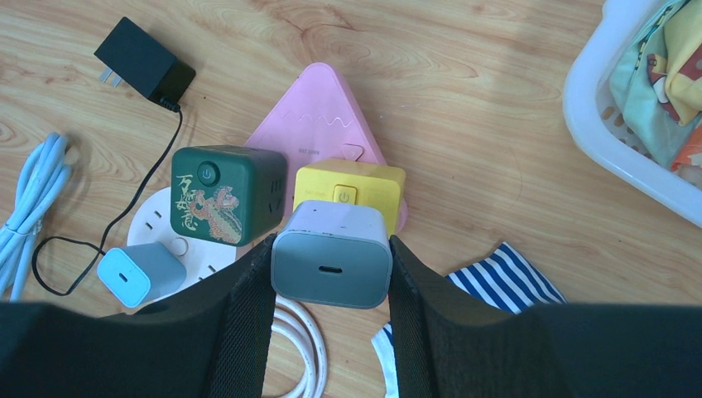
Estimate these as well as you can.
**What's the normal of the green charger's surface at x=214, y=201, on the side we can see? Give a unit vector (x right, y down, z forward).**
[-0.21, 0.16, -0.96]

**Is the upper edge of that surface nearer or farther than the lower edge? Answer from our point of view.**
nearer

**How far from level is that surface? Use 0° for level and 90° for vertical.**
12°

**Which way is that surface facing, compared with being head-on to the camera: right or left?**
left

